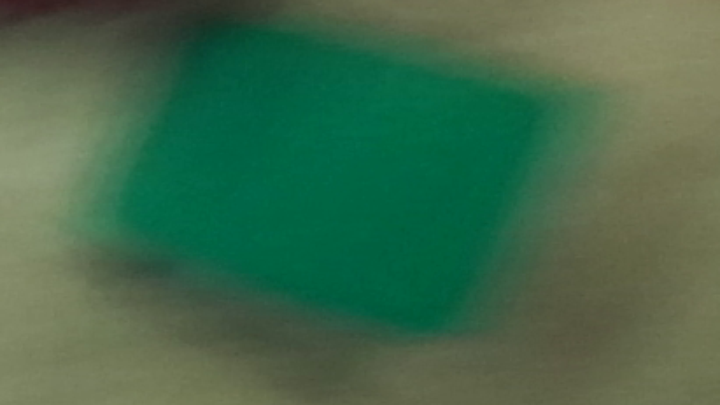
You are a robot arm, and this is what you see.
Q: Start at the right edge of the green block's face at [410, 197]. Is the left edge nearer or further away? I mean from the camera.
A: nearer
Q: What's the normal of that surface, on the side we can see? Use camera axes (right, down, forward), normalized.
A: (0.54, 0.20, -0.82)
